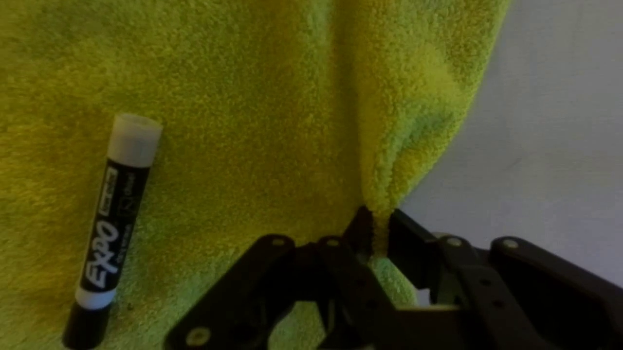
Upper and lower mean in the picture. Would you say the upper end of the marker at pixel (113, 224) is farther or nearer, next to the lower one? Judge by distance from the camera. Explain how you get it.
Ends: upper (141, 116); lower (80, 349)
Axis, lower to upper (right, down, forward): (0.37, -0.89, -0.27)
Result: nearer
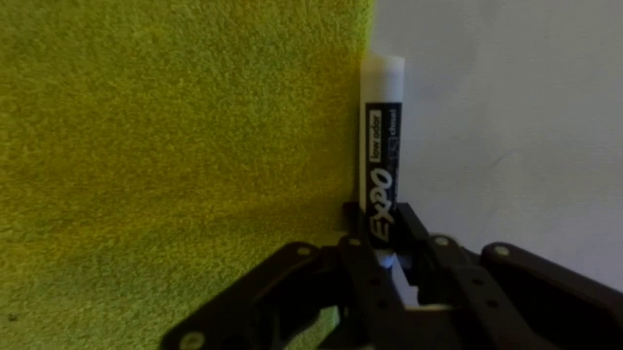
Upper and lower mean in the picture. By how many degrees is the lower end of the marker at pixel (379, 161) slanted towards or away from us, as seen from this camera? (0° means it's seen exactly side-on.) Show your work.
Ends: lower (377, 266); upper (380, 54)
Axis, upper to lower (right, down, forward): (0.03, 0.97, 0.23)
Result: 12 degrees away from us
